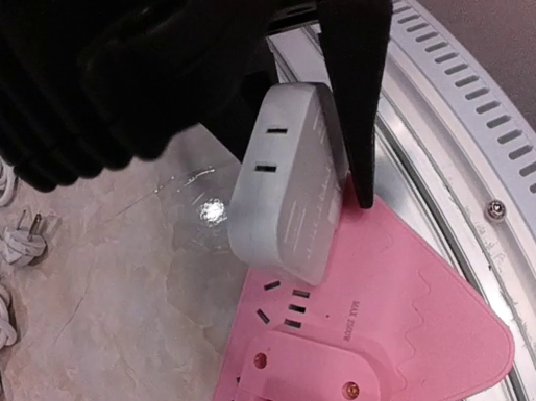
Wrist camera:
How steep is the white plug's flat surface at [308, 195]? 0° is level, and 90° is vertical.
81 degrees
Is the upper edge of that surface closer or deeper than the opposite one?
Closer
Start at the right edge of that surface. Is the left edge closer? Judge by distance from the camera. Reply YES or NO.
YES
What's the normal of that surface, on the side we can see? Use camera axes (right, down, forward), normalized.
(0.87, 0.08, -0.49)
